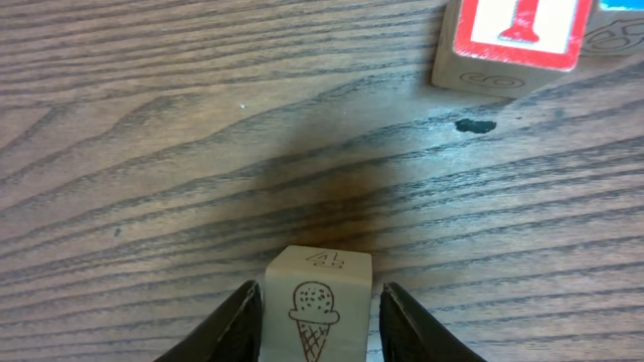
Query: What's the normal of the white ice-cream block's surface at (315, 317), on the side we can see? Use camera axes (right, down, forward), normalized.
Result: x=-0.12, y=0.02, z=-0.99
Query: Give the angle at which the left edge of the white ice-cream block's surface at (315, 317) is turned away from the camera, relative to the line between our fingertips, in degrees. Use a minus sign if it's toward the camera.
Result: 7
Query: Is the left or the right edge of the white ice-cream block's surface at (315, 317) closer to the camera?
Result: The right edge.
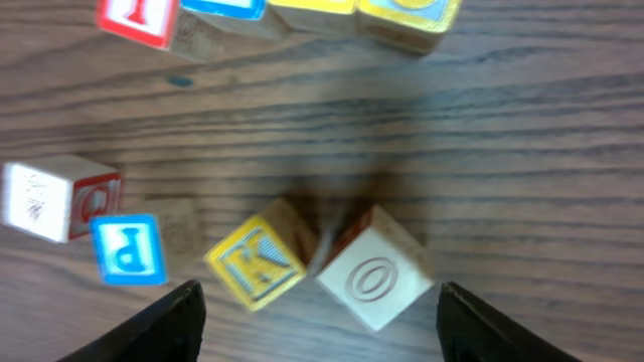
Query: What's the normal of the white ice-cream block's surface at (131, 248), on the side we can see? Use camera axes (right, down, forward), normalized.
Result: x=-0.17, y=0.17, z=-0.97
